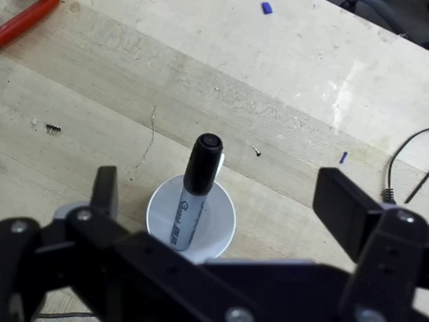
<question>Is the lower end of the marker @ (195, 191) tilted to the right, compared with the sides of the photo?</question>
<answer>no</answer>
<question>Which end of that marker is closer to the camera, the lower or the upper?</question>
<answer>upper</answer>
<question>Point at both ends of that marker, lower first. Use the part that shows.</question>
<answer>(178, 250) and (211, 133)</answer>
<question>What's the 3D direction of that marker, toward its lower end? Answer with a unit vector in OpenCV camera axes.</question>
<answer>x=-0.22, y=0.71, z=0.67</answer>
